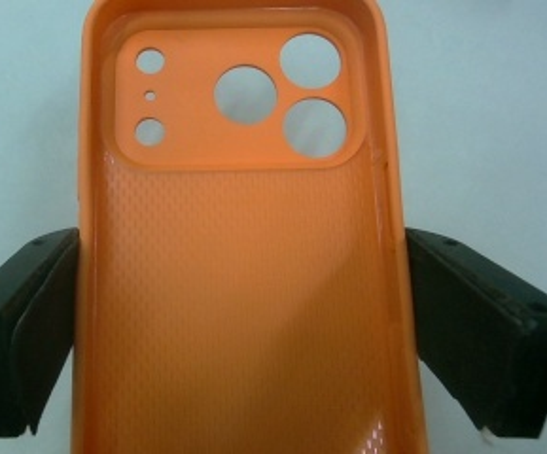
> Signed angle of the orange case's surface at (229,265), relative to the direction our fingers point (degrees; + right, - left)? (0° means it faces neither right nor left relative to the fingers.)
0
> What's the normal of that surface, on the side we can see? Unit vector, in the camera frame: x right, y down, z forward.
x=0.18, y=-0.16, z=-0.97
